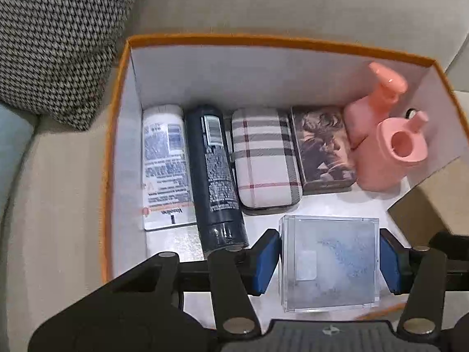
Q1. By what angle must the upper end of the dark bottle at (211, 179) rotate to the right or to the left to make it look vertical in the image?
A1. turn it 9° right

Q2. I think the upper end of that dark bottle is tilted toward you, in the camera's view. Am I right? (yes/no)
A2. no

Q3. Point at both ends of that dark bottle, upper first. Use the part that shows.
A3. (202, 105) and (224, 253)

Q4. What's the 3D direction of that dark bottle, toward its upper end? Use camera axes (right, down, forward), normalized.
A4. (-0.17, -0.93, 0.34)

